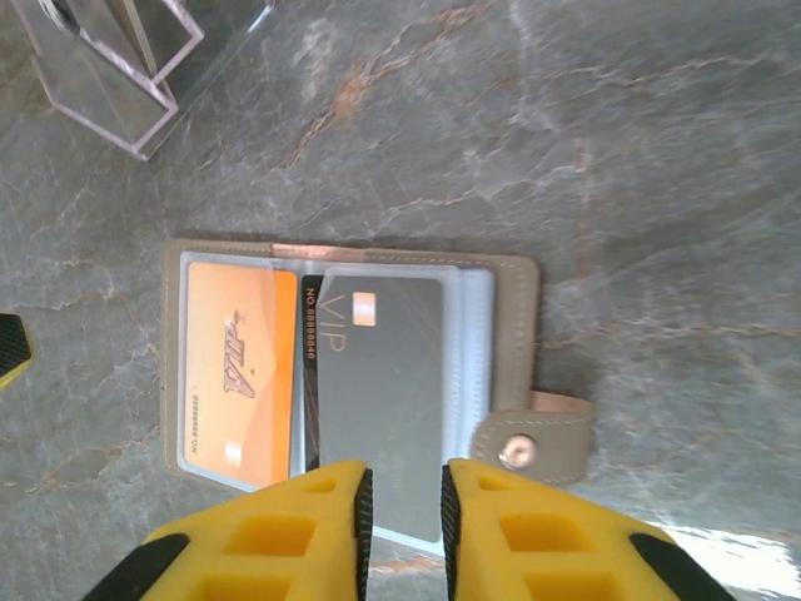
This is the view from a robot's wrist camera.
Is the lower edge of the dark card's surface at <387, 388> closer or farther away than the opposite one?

farther away

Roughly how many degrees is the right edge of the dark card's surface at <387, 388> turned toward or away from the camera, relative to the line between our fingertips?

toward the camera by 27°

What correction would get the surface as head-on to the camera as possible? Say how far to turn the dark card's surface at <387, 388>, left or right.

turn it right by 30°

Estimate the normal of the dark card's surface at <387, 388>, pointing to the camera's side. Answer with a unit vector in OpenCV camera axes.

x=-0.46, y=0.10, z=-0.88

